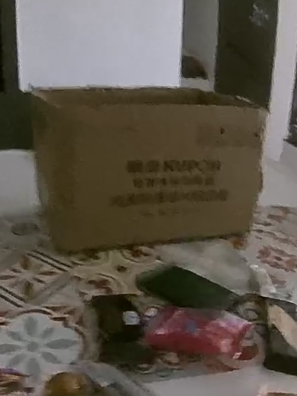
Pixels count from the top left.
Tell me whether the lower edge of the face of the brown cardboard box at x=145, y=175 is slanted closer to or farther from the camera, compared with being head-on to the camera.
farther

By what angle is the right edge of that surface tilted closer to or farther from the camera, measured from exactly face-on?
farther by 22 degrees

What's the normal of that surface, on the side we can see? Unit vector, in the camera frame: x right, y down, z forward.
x=0.36, y=0.37, z=-0.86

